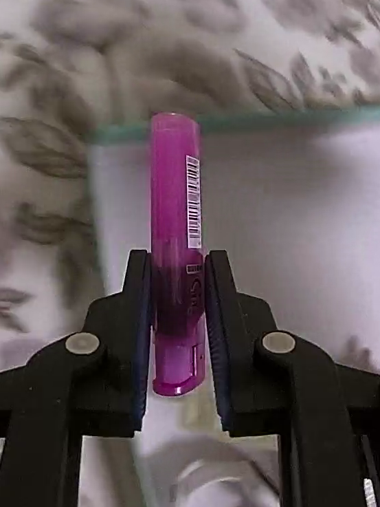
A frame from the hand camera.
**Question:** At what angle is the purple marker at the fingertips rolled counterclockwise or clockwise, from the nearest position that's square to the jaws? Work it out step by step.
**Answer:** Ends: upper (173,113); lower (180,395)
Axis, lower to upper (right, down, forward): [-0.03, -1.00, -0.04]
Fingers: [-0.05, -0.48, 0.88]
Result: 2° counterclockwise

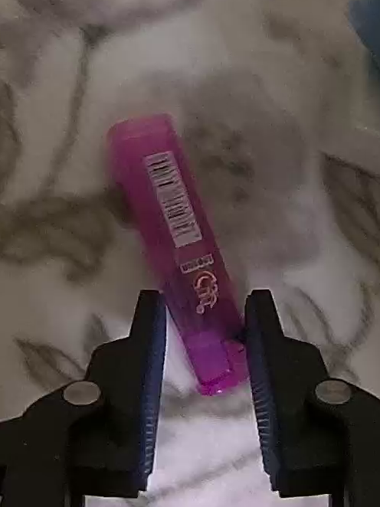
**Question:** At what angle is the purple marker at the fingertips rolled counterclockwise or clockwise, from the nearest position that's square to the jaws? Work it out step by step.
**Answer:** Ends: upper (139,116); lower (232,390)
Axis, lower to upper (right, down, forward): [-0.32, -0.95, -0.05]
Fingers: [0.01, -0.40, 0.92]
Result: 20° counterclockwise

